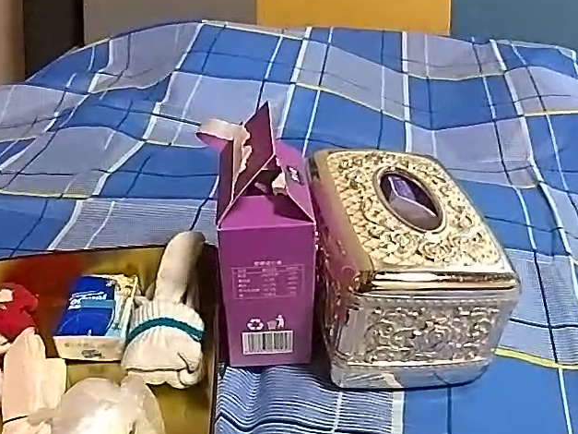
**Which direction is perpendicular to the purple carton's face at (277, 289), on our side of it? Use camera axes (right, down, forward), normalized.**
(0.11, 0.50, -0.86)

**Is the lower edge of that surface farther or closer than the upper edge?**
farther

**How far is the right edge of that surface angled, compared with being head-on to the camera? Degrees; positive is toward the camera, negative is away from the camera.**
-6

